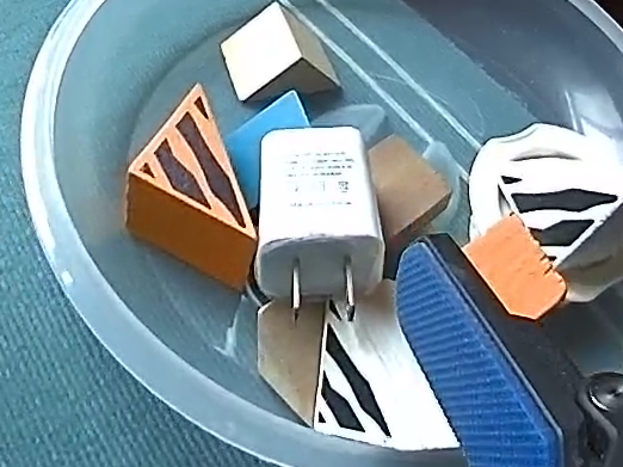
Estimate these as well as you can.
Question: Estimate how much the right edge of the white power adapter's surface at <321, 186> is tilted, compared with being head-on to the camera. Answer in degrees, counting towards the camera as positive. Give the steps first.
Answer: Normal (right, down, forward): [0.00, -0.68, -0.74]
Result: 0

